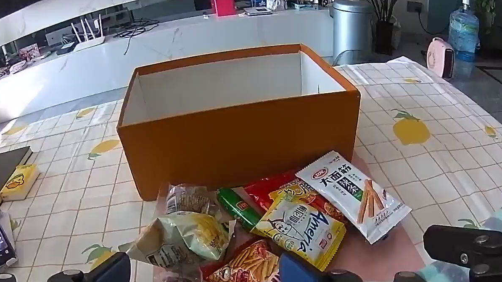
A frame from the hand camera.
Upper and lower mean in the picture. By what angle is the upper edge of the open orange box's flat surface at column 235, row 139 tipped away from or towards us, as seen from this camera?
towards us by 32°
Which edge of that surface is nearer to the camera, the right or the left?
the left edge
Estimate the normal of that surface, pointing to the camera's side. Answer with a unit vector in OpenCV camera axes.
x=0.20, y=0.53, z=-0.82
